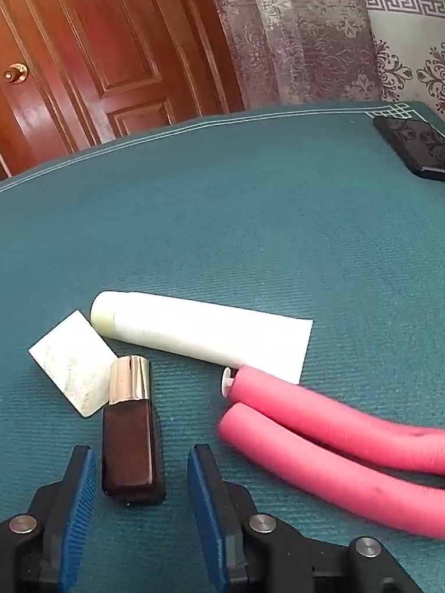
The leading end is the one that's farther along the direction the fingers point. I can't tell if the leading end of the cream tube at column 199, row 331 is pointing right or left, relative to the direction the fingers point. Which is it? Left
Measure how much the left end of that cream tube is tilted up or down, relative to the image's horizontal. 11 degrees up
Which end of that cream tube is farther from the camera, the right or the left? The left end
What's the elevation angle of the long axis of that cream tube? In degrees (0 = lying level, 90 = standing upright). 5 degrees
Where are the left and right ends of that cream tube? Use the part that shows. column 91, row 311 and column 306, row 353
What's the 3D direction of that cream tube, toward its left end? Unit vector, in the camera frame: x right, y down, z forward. x=-0.96, y=-0.15, z=0.24
